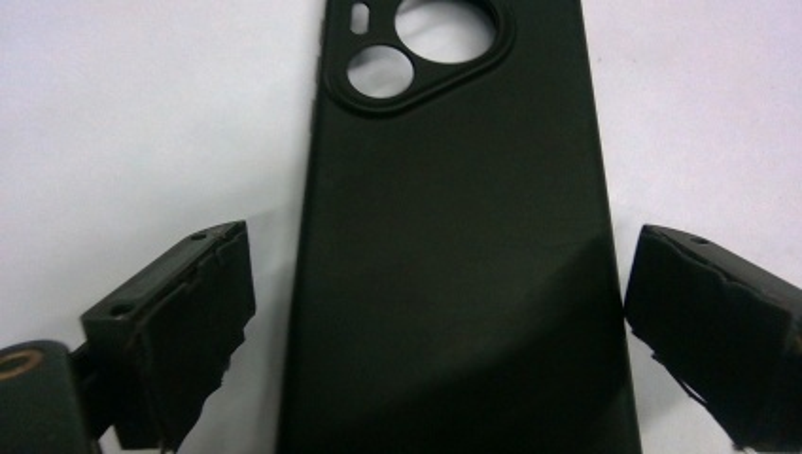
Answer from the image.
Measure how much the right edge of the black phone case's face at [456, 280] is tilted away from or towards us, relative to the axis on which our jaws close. 1° away
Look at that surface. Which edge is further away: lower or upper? upper
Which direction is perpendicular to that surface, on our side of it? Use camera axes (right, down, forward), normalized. [0.02, -0.28, -0.96]
